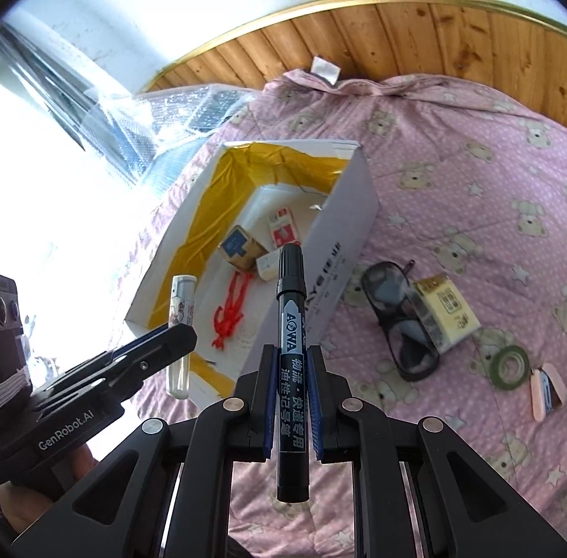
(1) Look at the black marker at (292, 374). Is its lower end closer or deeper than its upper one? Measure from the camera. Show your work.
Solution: Ends: lower (294, 502); upper (290, 243)
Axis, upper to lower (right, down, forward): (0.00, 0.81, -0.58)
Result: Closer.
